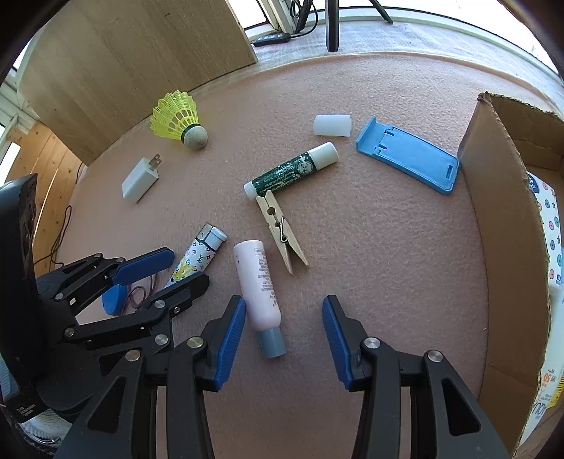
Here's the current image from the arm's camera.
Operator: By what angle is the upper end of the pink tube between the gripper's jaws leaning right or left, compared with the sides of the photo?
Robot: 14 degrees left
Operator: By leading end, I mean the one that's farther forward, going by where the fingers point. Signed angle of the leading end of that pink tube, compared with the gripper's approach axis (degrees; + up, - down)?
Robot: 62
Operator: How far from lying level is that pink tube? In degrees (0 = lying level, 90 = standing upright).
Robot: 7 degrees
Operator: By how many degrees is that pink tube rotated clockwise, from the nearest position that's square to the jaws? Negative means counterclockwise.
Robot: -17
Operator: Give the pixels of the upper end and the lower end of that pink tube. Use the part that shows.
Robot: x=246, y=240 and x=276, y=357
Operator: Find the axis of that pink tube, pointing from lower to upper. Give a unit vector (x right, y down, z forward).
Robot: (-0.25, -0.92, 0.29)
